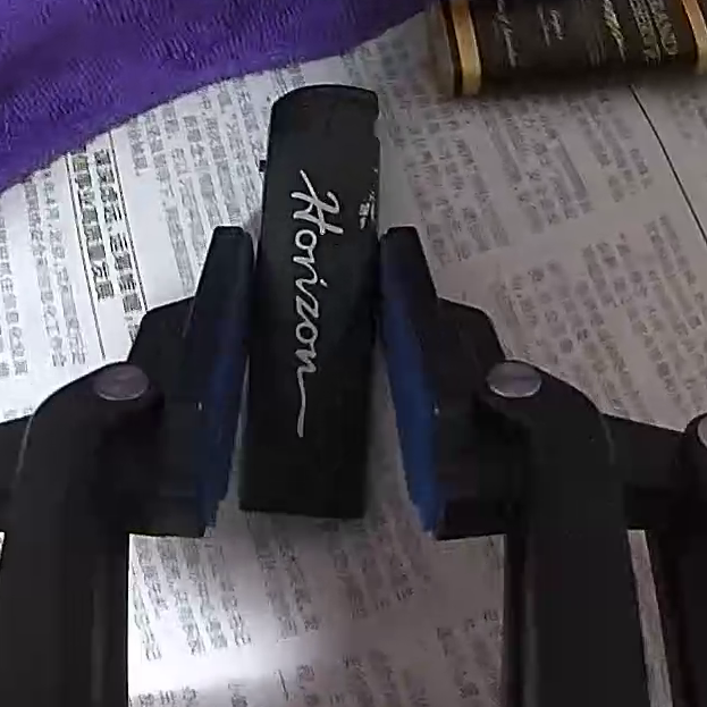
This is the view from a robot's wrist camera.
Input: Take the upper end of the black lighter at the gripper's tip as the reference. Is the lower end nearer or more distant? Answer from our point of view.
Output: nearer
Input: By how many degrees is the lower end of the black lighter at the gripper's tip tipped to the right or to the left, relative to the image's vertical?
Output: 3 degrees to the left
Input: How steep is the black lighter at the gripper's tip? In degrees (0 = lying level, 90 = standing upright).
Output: 4 degrees
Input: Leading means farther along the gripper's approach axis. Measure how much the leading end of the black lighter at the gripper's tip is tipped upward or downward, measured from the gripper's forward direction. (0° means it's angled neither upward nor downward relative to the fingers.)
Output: 42 degrees upward
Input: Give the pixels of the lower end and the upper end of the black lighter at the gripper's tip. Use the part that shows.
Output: (305, 516) and (329, 85)
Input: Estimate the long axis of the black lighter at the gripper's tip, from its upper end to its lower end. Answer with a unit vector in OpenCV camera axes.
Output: x=-0.03, y=0.98, z=-0.17
